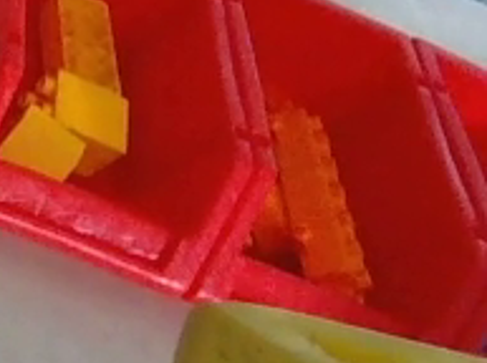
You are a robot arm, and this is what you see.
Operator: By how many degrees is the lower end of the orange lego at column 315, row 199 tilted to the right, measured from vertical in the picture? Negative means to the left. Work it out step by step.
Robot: Ends: lower column 341, row 300; upper column 291, row 103
Result: 14
